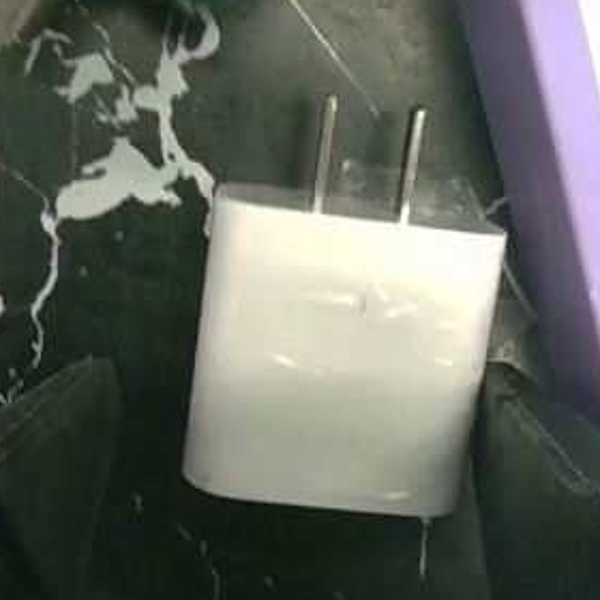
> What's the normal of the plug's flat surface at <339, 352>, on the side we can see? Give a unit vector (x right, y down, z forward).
(0.01, 0.28, -0.96)
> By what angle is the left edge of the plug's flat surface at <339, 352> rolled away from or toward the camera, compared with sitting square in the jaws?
2 degrees toward the camera
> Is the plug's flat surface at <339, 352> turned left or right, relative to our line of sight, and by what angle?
3 degrees right
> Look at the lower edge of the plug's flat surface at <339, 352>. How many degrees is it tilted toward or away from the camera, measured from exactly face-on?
19 degrees away from the camera
